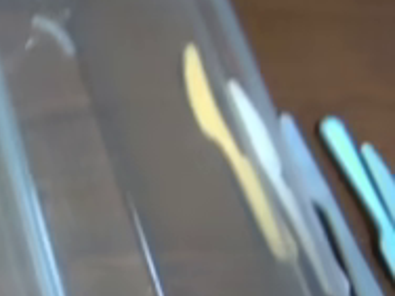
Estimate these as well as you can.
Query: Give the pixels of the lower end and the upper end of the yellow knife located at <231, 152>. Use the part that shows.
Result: <290, 259> and <175, 51>
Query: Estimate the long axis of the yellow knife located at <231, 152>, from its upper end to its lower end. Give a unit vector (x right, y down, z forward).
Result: (0.39, 0.86, -0.33)
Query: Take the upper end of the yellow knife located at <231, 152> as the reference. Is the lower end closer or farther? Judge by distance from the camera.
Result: Closer.
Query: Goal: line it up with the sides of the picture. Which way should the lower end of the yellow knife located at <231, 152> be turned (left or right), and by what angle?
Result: Turn it left by 29°.
